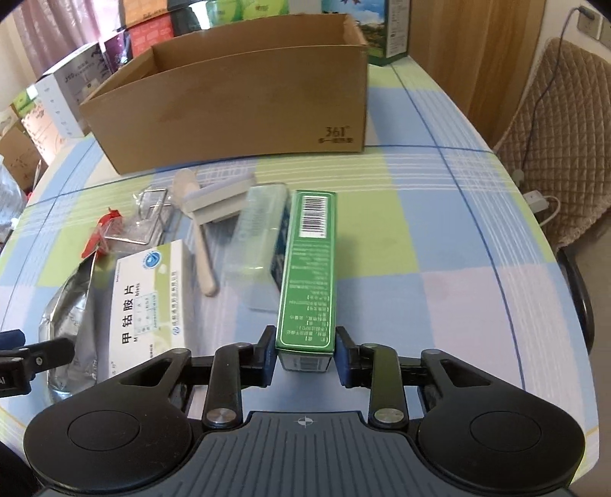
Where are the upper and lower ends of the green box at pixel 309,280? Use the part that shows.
313,190 and 305,371

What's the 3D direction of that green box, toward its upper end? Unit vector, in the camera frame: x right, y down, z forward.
x=0.05, y=-0.78, z=0.62

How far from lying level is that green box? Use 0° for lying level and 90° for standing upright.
4 deg.

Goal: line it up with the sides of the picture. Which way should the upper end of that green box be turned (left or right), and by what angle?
Turn it left by 3 deg.

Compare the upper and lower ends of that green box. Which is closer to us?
Lower.

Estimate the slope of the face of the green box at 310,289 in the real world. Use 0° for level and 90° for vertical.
5 deg.

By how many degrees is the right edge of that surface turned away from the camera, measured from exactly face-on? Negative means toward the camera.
-1

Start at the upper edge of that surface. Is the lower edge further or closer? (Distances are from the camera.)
Closer.

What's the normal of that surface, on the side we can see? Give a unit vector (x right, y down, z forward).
x=-0.02, y=-0.62, z=-0.78

